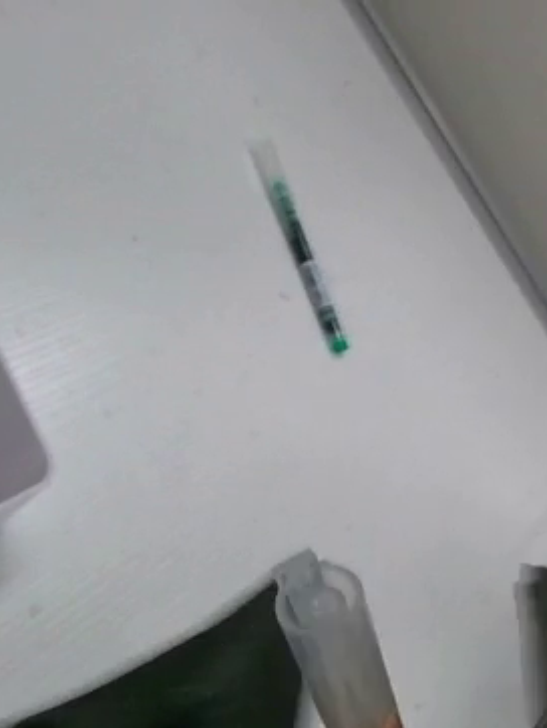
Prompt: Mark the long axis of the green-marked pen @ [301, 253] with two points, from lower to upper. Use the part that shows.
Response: [340, 354] and [258, 143]

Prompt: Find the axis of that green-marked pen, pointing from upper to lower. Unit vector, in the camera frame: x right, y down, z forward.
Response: (0.33, 0.90, -0.30)

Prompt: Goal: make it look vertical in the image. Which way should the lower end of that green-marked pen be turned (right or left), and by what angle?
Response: Turn it left by 21 degrees.

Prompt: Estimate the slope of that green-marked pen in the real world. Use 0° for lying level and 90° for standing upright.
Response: 2 degrees.

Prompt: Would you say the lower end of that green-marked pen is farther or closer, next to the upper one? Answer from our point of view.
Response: Closer.

